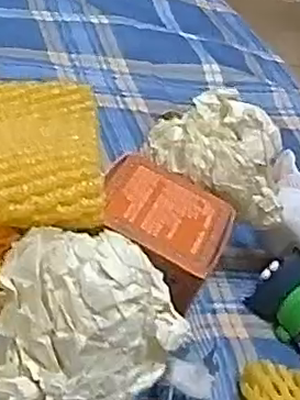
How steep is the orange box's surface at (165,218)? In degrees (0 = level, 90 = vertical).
2 deg
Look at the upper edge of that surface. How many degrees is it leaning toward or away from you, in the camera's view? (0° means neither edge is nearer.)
48 deg away
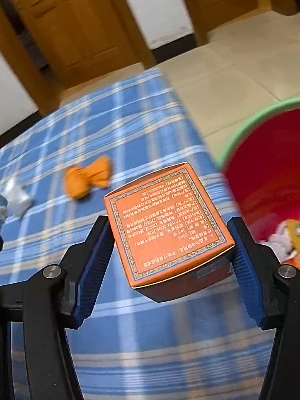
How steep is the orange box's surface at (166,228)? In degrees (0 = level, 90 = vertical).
11 deg
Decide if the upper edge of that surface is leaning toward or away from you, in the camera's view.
away
